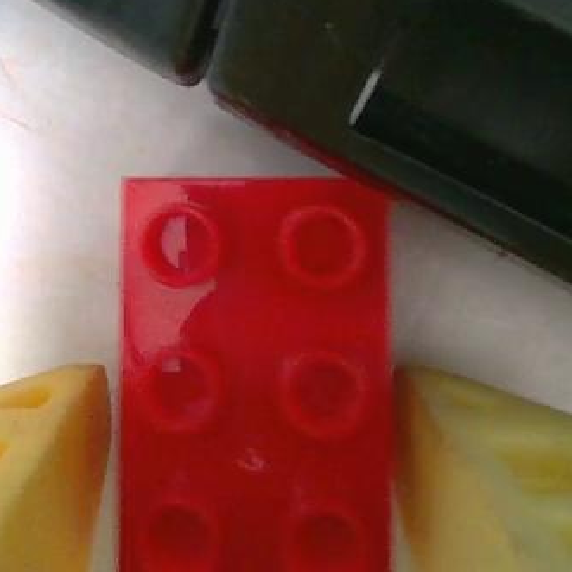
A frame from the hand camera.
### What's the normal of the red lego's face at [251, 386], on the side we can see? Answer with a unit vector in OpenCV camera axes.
(0.02, 0.15, -0.99)

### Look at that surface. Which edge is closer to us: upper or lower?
Upper

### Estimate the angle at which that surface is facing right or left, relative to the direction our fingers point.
2° left

